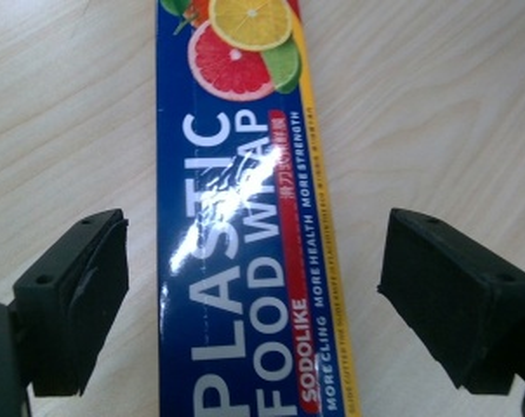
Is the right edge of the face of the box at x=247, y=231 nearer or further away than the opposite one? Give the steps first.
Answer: Normal (right, down, forward): (0.19, -0.32, -0.93)
Result: further away
